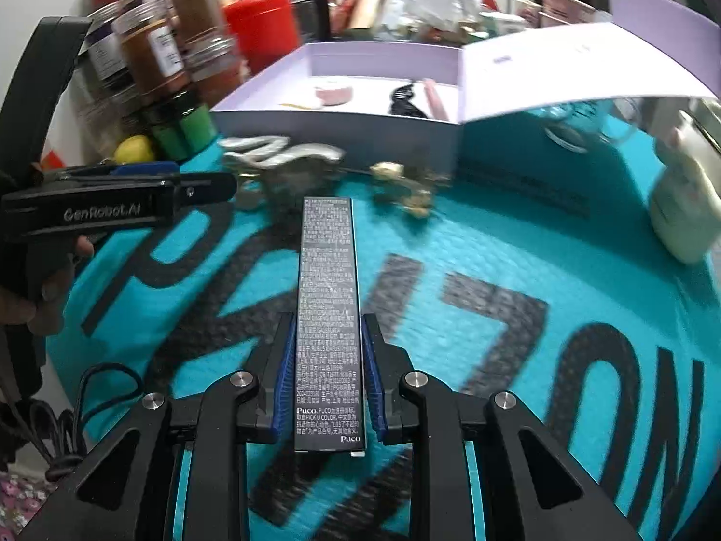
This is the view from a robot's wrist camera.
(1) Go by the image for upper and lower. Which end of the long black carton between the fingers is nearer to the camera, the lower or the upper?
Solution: lower
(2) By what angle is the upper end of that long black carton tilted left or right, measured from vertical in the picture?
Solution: 2 degrees left
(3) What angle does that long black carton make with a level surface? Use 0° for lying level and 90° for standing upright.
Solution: 3 degrees
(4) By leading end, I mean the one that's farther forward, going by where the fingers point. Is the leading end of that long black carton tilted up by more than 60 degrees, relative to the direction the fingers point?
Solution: no
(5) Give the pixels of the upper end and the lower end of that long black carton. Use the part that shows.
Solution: (324, 197) and (331, 454)
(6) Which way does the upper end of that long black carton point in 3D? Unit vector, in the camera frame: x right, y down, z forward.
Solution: x=-0.08, y=-0.86, z=0.50
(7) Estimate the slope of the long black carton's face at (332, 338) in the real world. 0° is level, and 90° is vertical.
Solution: 9 degrees
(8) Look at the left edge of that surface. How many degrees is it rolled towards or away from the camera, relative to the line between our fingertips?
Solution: 0 degrees
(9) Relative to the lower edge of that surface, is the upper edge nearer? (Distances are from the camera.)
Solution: no
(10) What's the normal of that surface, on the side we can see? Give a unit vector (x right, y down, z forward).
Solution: x=0.09, y=-0.51, z=-0.86
